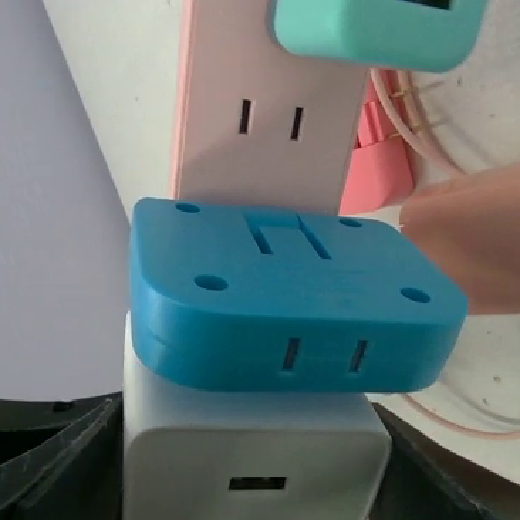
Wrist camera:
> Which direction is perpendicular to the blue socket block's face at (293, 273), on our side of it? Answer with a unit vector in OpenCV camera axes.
(0.16, -0.90, -0.42)
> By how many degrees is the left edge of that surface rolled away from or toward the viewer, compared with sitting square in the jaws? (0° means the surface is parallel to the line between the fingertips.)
Toward by 9°.
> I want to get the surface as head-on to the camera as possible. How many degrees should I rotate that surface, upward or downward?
Turn it down by 64°.
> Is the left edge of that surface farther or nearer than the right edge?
Nearer.
